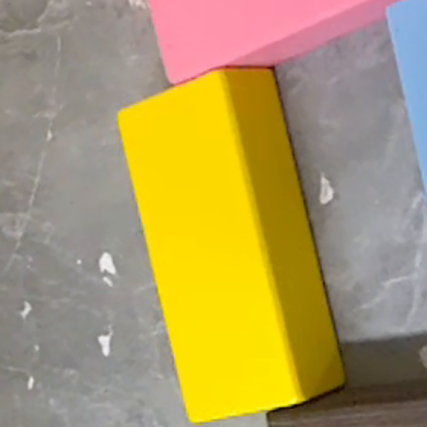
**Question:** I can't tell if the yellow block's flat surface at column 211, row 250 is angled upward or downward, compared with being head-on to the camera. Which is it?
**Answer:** down

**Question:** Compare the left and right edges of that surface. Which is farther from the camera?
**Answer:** left

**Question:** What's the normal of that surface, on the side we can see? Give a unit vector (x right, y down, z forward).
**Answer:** x=-0.66, y=0.11, z=-0.74

